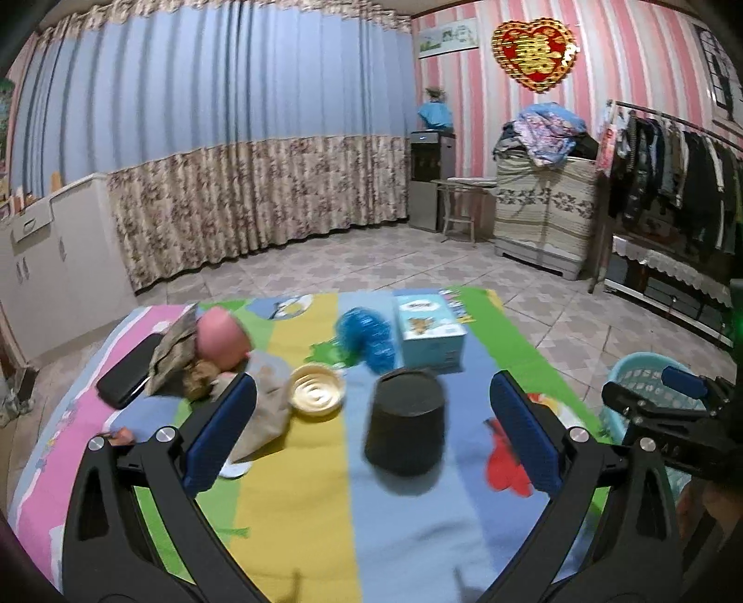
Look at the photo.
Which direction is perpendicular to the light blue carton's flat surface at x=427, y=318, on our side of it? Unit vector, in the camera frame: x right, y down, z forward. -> (-0.02, -0.89, -0.46)
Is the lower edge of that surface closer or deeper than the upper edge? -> Closer.
